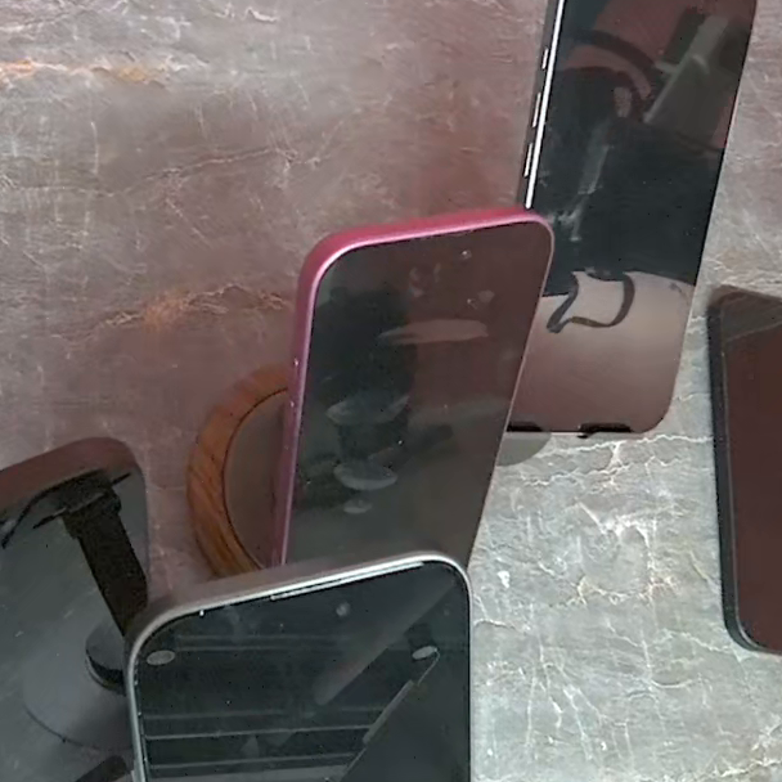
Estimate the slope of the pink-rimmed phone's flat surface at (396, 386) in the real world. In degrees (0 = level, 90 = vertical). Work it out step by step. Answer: Normal (right, down, forward): x=0.49, y=0.56, z=-0.66
Up: x=0.38, y=-0.29, z=-0.88
Result: 53°
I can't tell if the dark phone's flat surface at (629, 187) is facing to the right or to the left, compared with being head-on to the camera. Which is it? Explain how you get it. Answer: Normal (right, down, forward): x=0.38, y=0.30, z=-0.87
Result: to the right
